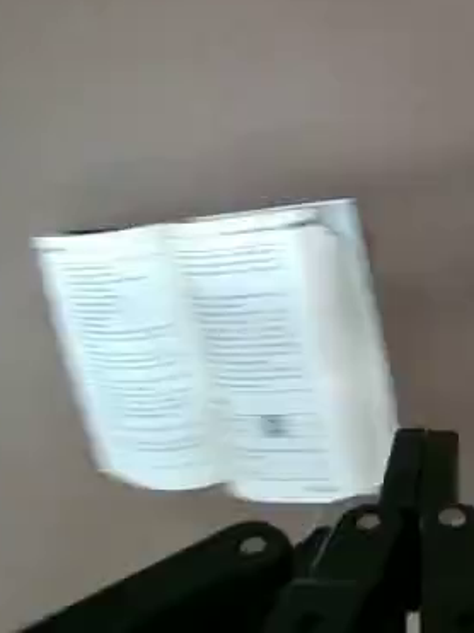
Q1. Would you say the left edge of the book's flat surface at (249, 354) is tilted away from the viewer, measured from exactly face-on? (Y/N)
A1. Y

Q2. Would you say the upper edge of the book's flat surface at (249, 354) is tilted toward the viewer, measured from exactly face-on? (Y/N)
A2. Y

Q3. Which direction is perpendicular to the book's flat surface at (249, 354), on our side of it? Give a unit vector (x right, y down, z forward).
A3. [-0.63, 0.32, -0.71]

